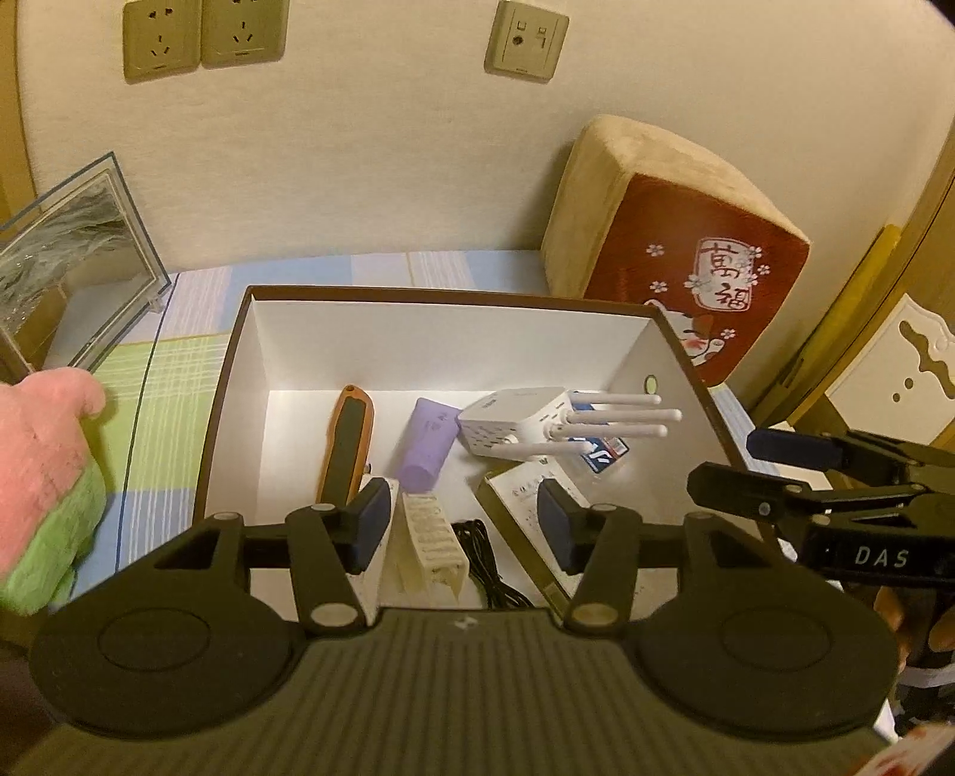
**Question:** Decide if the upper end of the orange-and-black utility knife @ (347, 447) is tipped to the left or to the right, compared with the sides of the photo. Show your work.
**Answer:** Ends: upper (359, 387); lower (336, 506)
Result: Right.

